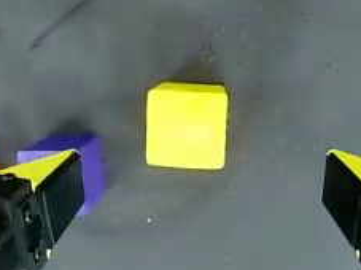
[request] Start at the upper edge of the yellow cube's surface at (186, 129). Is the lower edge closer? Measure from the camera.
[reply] No
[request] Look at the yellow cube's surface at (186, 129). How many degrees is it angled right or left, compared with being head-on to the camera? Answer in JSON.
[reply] {"direction": "left", "degrees": 4}
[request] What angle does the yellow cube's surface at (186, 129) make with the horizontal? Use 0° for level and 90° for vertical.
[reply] 2 deg
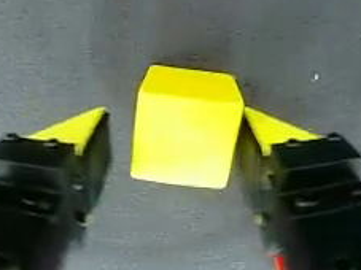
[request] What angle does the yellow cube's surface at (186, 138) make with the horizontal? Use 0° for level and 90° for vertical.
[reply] 1 deg
